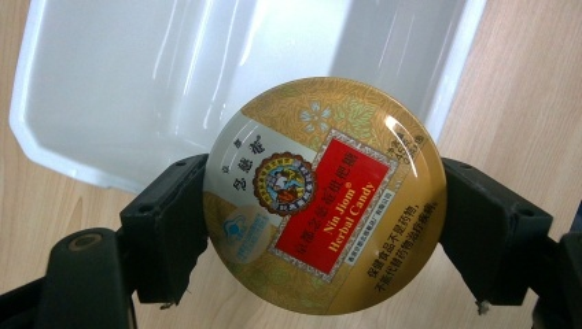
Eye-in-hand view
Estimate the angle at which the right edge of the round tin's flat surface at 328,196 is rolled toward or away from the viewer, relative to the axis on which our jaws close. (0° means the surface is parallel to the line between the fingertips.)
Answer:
4° toward
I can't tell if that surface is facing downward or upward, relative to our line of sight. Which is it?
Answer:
down
